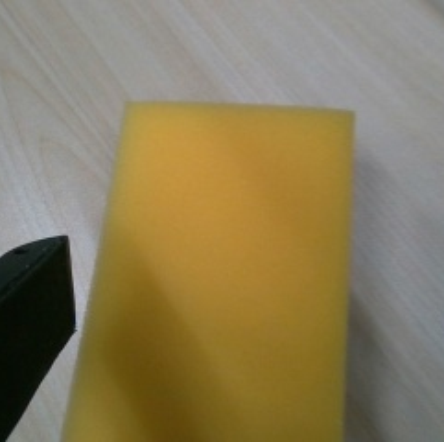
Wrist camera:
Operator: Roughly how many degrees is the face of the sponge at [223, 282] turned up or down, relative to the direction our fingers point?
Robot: 34° up
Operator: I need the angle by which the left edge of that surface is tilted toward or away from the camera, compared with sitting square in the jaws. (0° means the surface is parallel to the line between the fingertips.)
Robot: 5° away from the camera
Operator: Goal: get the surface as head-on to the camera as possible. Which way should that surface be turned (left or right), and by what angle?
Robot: turn it 5° right
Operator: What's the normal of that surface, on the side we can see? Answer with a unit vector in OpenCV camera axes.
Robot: (-0.08, -0.28, -0.96)
